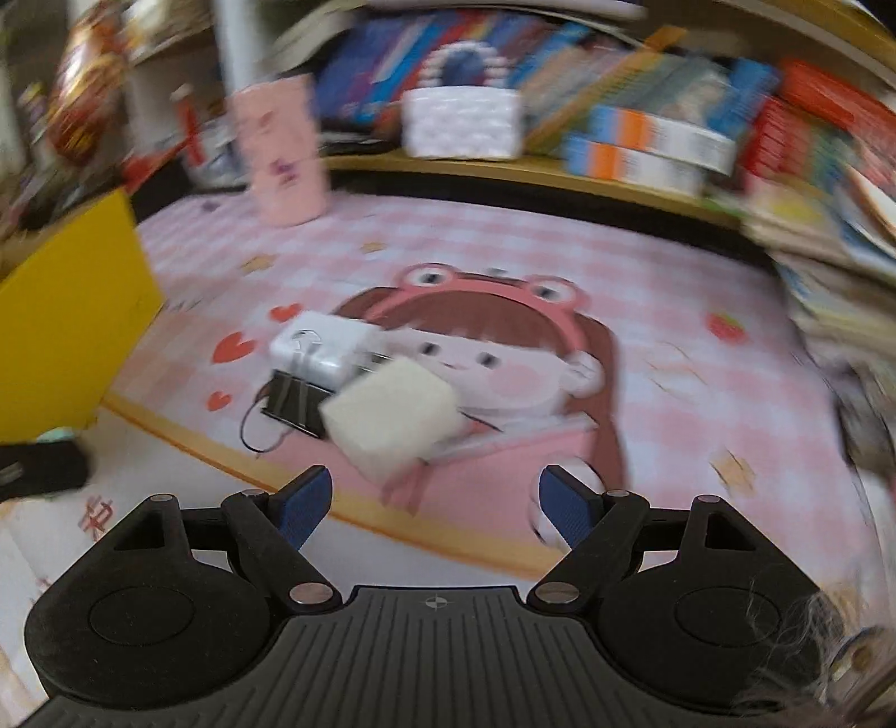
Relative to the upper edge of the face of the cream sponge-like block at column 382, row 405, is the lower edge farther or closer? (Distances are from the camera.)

Closer

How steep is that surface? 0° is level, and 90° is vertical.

3 degrees

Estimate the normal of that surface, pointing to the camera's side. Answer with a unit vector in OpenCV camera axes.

(0.03, -0.72, -0.70)

